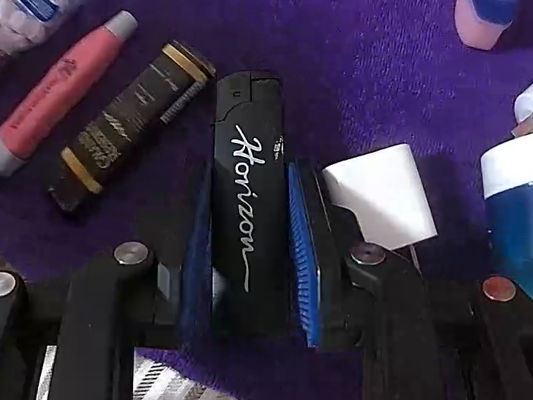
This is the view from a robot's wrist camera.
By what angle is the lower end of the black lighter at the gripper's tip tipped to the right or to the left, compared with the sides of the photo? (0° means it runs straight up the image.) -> To the right by 1°.
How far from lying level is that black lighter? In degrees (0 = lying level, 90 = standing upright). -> 2°.
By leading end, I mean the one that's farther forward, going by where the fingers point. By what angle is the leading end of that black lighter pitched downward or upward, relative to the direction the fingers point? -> Upward by 45°.
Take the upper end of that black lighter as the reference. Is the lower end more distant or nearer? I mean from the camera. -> Nearer.
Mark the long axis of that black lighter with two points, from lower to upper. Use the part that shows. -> [251, 333] and [245, 71]
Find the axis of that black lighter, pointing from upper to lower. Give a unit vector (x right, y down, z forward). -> x=0.04, y=0.98, z=-0.20
